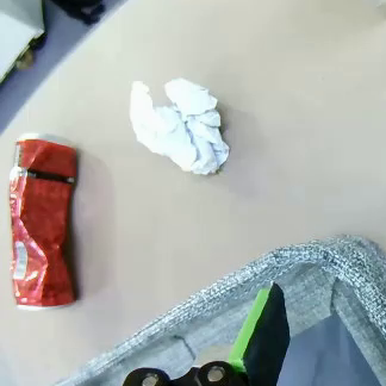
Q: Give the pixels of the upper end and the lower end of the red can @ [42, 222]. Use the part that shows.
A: [46, 137] and [47, 307]
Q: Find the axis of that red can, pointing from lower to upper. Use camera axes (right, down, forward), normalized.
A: x=-0.01, y=-0.99, z=0.13
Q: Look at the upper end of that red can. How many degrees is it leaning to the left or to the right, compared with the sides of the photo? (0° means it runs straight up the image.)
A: 0 degrees.
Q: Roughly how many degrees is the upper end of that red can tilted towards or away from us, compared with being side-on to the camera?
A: Away from us by 4 degrees.
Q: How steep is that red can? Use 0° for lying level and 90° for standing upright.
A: 0 degrees.
